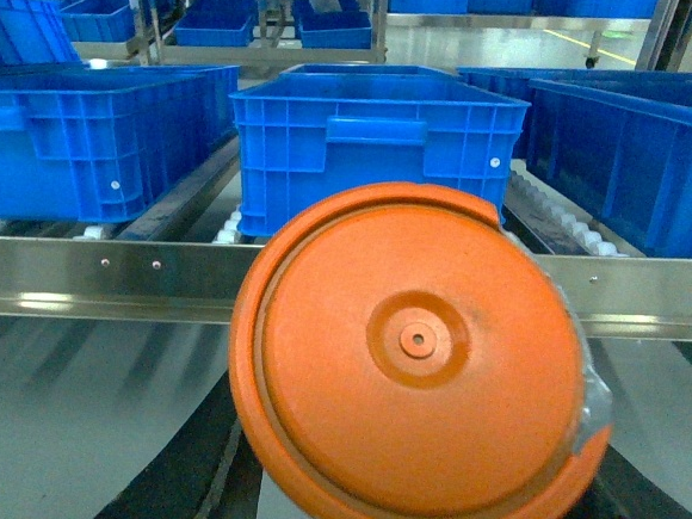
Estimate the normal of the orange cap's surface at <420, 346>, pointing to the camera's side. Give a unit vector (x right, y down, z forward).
(0.05, -0.07, -1.00)
